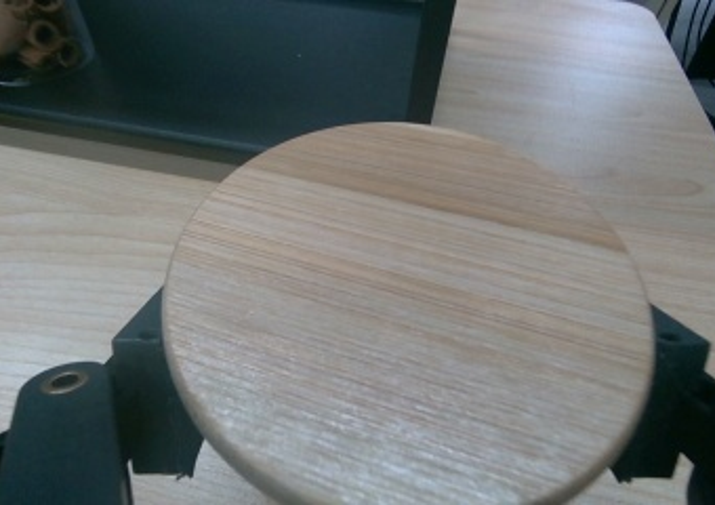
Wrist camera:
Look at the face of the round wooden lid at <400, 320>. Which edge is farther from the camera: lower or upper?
the upper edge
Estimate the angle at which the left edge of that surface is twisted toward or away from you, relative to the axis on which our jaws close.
0 degrees
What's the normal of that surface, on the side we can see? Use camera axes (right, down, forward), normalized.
[0.04, -0.63, -0.78]
